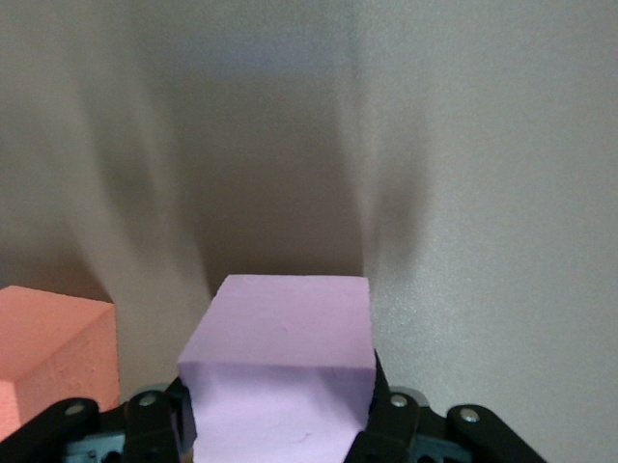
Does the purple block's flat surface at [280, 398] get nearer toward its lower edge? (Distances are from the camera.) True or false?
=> False.
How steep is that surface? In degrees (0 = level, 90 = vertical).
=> 2°.
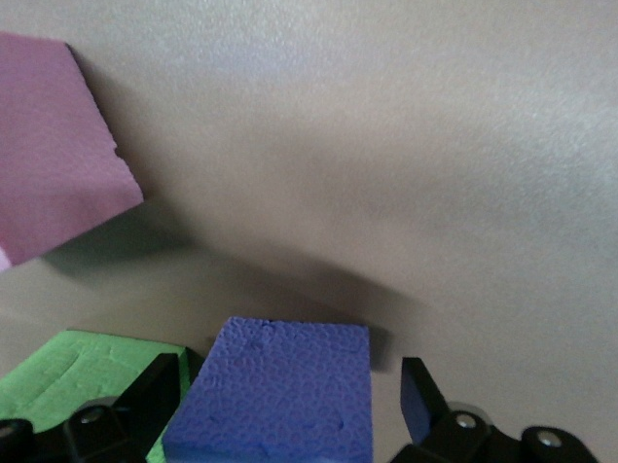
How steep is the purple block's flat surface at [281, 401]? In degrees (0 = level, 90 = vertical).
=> 90°.
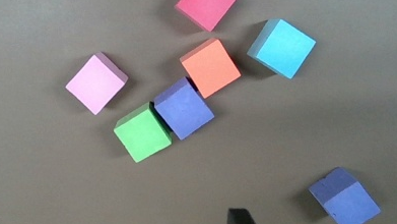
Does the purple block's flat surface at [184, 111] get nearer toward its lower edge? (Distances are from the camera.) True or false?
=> False.
